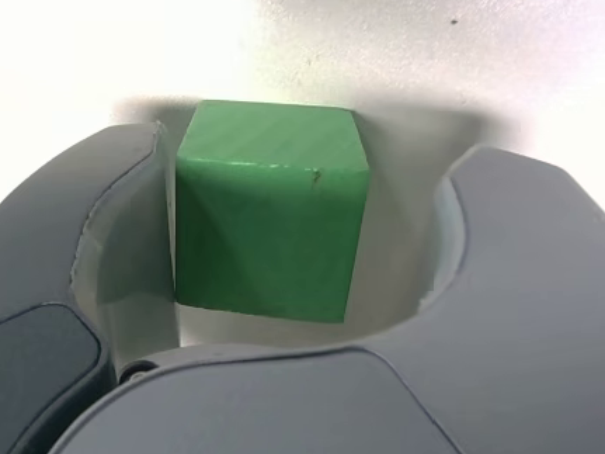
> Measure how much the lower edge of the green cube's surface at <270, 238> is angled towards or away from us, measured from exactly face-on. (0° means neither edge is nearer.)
26 deg away
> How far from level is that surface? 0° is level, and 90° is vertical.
6 deg
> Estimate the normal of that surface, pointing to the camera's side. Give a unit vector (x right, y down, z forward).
[0.04, 0.43, -0.90]
